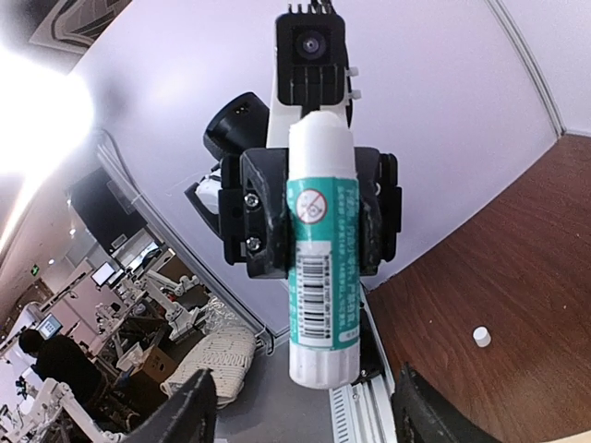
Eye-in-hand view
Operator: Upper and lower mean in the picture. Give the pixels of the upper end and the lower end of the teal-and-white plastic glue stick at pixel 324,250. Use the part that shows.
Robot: 321,111 and 324,389
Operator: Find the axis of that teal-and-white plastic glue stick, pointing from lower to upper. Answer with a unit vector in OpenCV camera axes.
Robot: [-0.02, -1.00, 0.01]
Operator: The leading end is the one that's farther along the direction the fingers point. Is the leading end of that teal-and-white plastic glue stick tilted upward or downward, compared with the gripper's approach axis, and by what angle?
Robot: 65 degrees upward
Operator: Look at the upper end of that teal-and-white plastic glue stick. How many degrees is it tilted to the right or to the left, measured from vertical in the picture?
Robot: 1 degree to the left
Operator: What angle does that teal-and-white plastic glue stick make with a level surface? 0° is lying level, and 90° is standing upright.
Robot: 49 degrees
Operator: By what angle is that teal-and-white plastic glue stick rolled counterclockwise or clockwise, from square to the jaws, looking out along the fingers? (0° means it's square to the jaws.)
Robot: 0 degrees
